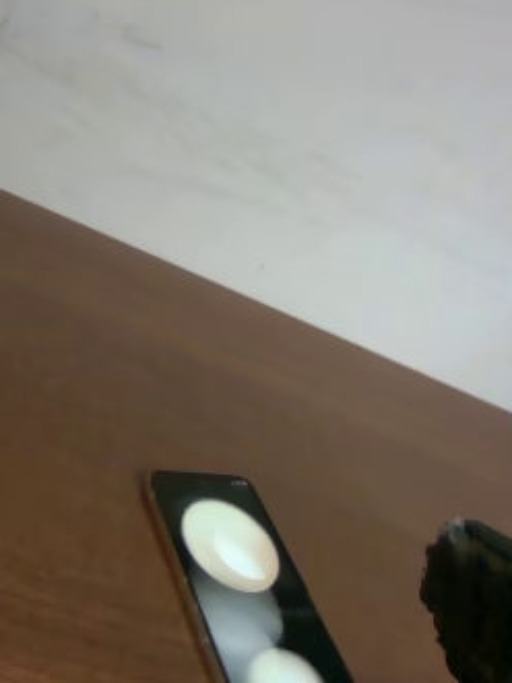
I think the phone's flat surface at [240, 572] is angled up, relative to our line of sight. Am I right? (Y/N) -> Y
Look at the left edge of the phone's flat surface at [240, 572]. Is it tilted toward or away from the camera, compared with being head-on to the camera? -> toward the camera
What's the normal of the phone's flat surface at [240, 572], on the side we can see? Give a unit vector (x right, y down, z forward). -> [0.47, -0.77, -0.44]
